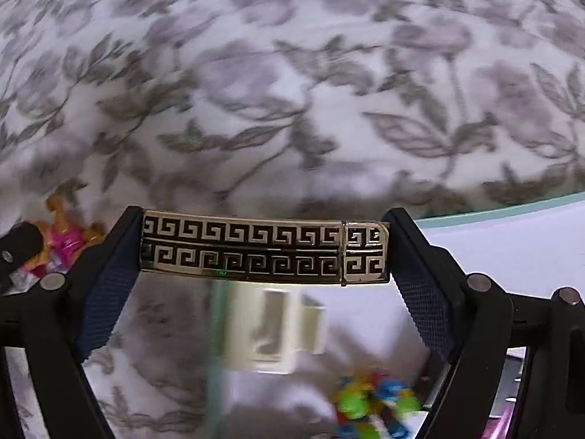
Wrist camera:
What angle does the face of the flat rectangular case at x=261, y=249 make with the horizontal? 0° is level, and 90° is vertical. 9 degrees
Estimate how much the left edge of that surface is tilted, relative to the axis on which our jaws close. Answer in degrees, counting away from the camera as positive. 1
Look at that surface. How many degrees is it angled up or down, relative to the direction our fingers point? 40 degrees up
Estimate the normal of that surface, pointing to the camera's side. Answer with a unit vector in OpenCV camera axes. (0.07, -0.14, -0.99)
